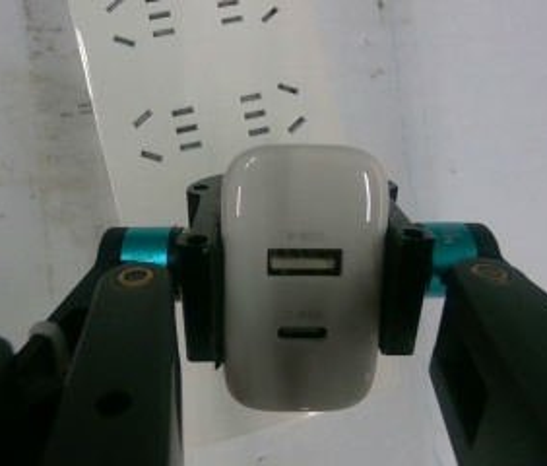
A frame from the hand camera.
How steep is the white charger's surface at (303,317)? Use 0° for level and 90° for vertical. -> 14°
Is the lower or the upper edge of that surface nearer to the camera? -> Upper
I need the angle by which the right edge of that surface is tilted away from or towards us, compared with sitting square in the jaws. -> Towards by 1°
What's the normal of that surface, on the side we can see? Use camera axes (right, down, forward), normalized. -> [0.04, 0.19, -0.98]
